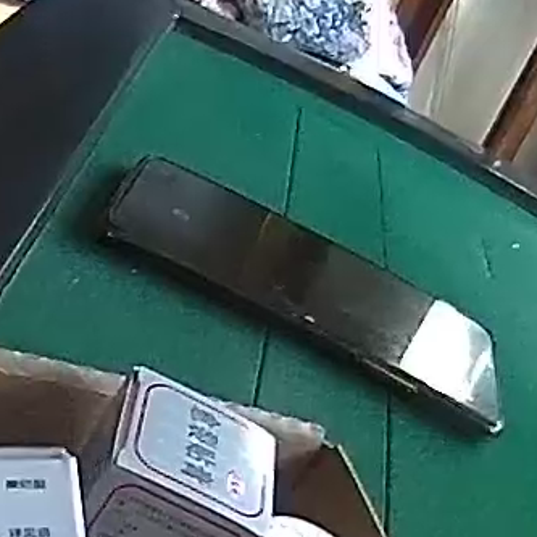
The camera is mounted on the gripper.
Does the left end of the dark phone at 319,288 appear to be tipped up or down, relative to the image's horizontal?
up

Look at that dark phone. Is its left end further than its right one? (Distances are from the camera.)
no

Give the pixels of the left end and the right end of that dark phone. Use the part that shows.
115,189 and 515,399

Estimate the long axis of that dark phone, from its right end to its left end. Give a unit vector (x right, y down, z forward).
x=-0.90, y=-0.44, z=-0.08

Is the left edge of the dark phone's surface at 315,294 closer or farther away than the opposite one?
closer

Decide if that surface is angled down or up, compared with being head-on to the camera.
up

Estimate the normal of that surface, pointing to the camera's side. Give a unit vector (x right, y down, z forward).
x=0.42, y=-0.78, z=-0.47

